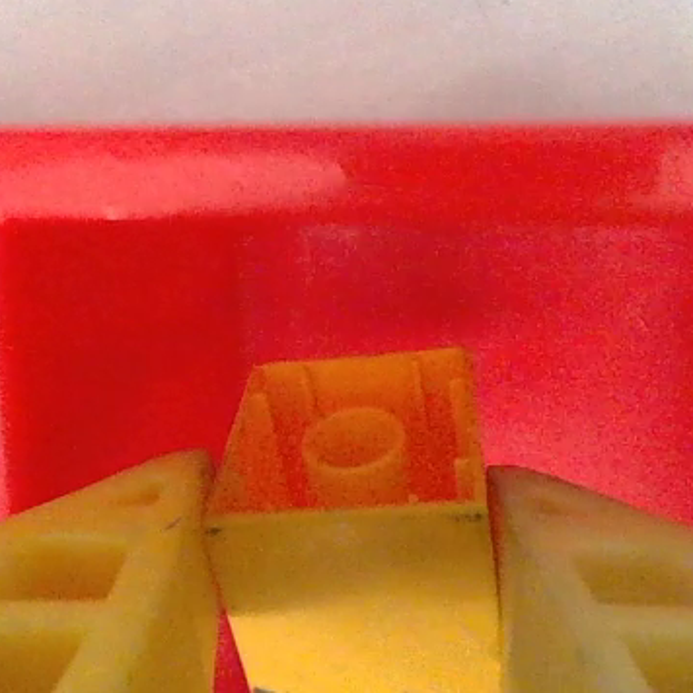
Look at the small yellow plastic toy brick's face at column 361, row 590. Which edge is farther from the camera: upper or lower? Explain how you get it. Normal (right, down, forward): (-0.08, 0.51, -0.86)
Result: The lower edge.
